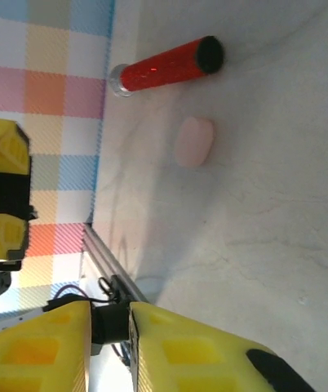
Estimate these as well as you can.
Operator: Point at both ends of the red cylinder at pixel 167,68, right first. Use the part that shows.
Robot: 224,52 and 114,82
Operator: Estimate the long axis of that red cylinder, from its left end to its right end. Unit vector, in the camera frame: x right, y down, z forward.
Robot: (0.57, 0.19, -0.80)
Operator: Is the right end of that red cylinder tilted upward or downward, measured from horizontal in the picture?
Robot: upward
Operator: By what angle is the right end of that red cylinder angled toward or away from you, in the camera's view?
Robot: toward me by 56°
